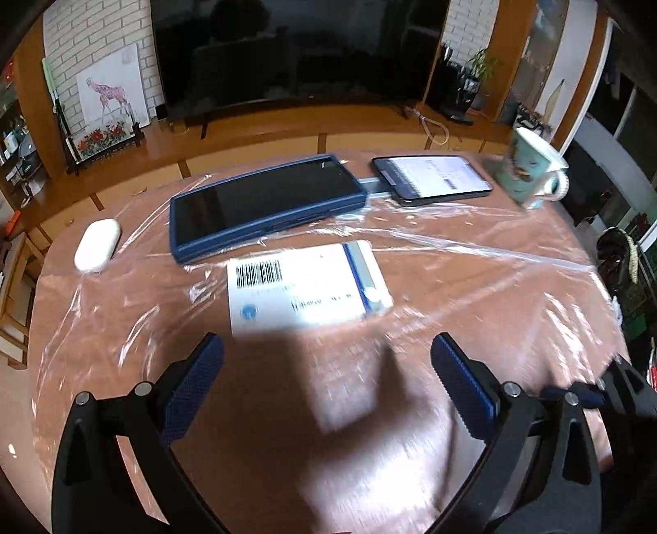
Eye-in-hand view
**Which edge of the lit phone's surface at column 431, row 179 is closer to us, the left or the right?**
Left.

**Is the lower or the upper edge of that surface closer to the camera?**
Lower.

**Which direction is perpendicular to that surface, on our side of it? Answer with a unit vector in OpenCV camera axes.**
[0.09, -0.52, -0.85]

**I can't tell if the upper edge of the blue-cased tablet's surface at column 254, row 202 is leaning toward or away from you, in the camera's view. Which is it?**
Away.

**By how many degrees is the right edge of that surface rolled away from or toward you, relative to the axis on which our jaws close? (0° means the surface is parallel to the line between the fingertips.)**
3 degrees away.

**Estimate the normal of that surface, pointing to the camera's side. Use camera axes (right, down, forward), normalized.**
[0.08, -0.56, -0.83]

